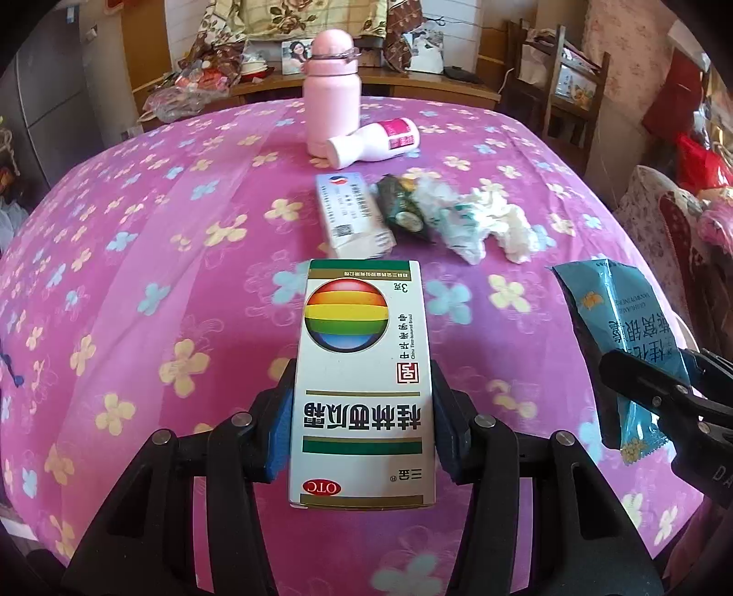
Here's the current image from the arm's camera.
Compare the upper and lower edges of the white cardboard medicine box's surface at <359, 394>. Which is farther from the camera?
Upper
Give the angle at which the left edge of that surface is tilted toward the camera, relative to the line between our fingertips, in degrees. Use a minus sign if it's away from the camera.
0
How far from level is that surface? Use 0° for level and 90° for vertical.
5°
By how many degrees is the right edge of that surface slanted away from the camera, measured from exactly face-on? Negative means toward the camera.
1
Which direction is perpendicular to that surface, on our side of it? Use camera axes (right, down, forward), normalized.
x=0.03, y=-0.52, z=-0.85
